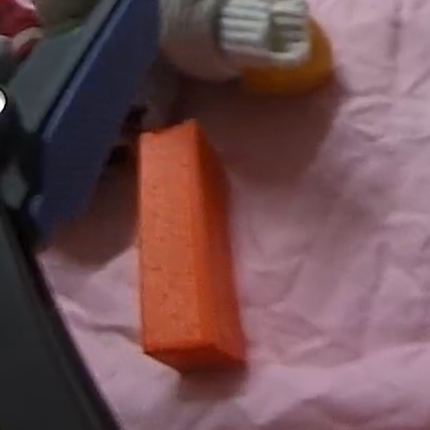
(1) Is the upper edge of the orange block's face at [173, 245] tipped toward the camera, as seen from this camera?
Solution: No.
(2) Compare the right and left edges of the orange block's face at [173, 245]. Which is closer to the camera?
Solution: Right.
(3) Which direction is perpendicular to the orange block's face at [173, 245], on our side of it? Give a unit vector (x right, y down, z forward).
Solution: [-0.39, -0.47, -0.79]
